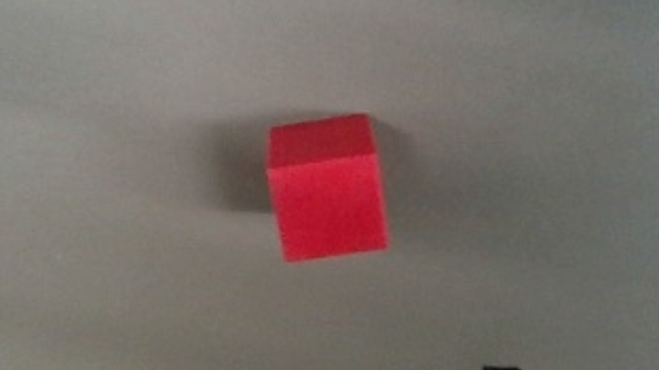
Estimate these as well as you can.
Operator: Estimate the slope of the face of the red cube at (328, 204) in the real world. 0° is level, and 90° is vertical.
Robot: 1 deg
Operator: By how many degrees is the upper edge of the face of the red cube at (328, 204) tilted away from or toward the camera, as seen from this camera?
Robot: 27 deg toward
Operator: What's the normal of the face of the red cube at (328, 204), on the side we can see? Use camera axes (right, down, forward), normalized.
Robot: [0.05, 0.43, -0.90]
